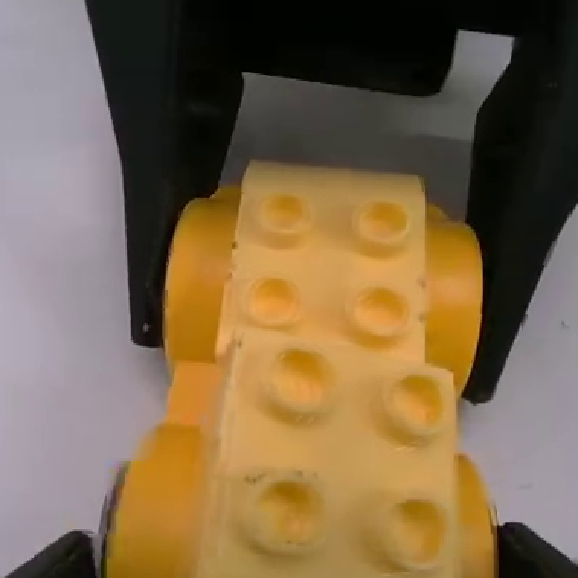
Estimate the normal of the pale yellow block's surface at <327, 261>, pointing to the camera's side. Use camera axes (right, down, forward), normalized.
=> x=0.07, y=-0.52, z=-0.85
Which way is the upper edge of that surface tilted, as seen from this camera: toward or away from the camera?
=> Away
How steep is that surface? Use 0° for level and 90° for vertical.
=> 2 degrees
